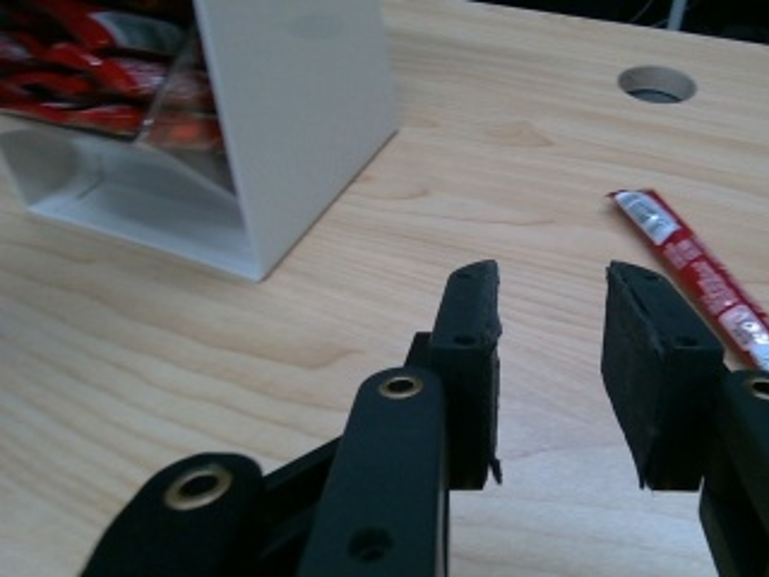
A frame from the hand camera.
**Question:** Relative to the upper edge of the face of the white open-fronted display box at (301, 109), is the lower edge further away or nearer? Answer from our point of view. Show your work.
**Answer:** Normal (right, down, forward): x=0.87, y=0.26, z=-0.43
Result: Further away

